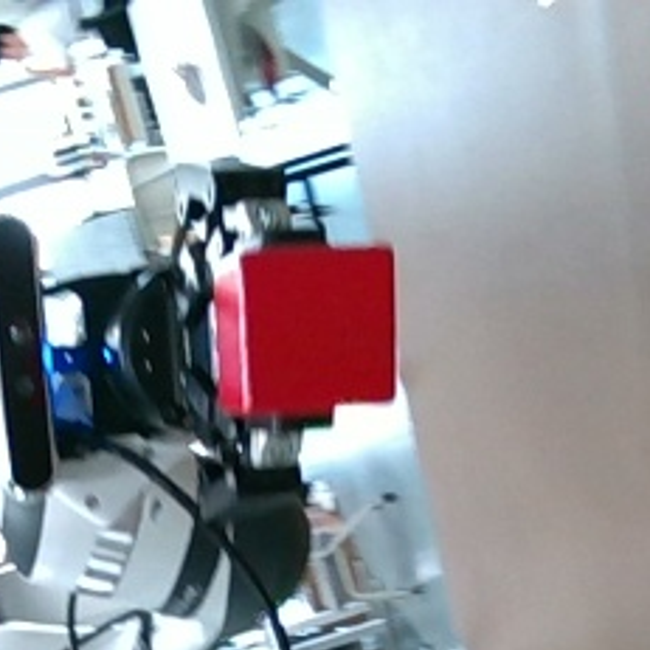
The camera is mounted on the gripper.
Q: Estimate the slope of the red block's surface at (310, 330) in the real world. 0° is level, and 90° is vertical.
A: 88°
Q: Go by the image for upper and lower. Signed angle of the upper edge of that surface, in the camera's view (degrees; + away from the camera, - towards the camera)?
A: -5
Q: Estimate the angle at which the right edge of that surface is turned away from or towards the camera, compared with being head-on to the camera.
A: 13° away
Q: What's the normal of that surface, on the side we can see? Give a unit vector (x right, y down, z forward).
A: x=0.24, y=0.08, z=-0.97
